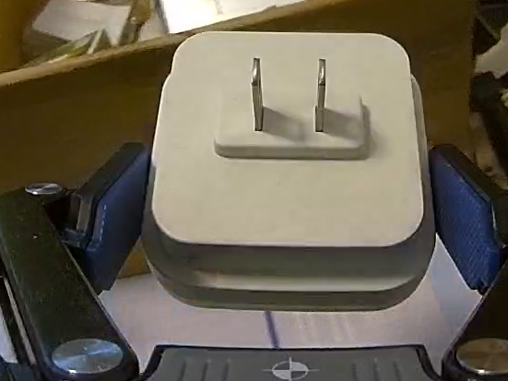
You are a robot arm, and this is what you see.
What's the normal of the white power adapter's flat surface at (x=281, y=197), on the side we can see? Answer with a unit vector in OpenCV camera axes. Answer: x=-0.09, y=-0.53, z=-0.84
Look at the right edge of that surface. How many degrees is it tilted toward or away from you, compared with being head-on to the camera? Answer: 4° toward
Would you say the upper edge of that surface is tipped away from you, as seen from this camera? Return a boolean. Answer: true
